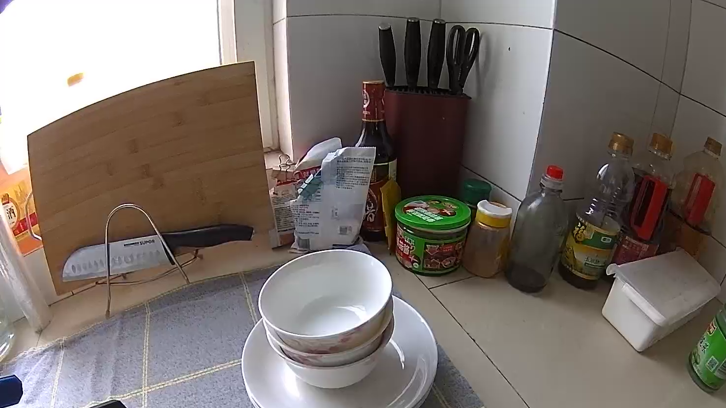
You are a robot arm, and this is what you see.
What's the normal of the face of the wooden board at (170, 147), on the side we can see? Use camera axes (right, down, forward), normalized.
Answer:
x=0.35, y=0.07, z=-0.93
